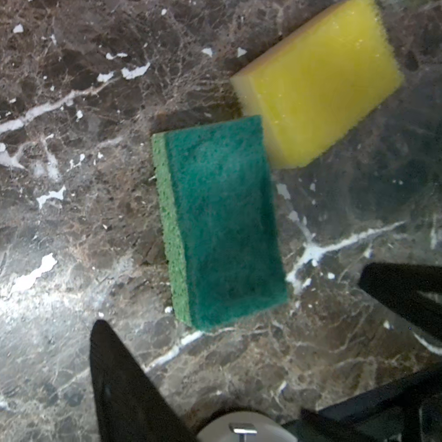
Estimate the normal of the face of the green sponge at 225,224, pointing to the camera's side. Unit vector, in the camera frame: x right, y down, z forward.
[0.72, 0.13, -0.69]
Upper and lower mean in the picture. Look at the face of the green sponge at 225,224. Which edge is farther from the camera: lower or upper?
Lower
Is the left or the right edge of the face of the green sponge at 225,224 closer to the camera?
Left
